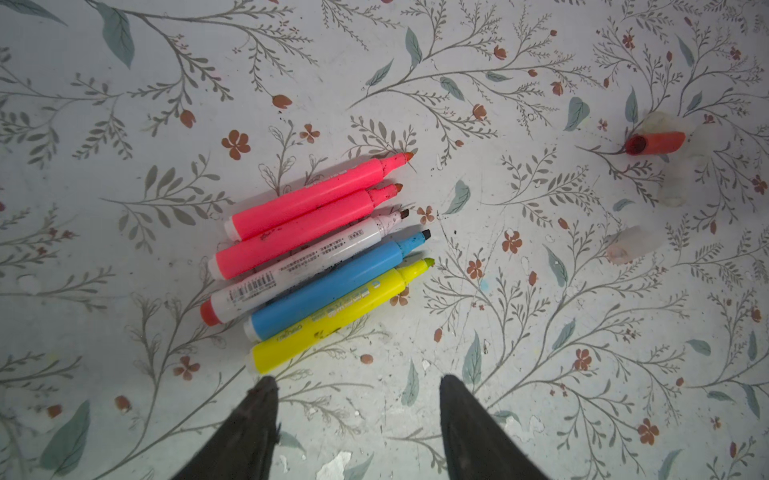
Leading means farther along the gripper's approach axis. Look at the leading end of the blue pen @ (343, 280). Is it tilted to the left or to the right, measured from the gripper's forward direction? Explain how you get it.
Ends: right (430, 232); left (246, 334)
Axis, left to right (right, down, forward): (0.86, -0.43, 0.28)
Fingers: (-0.08, -0.46, 0.89)
Result: Right
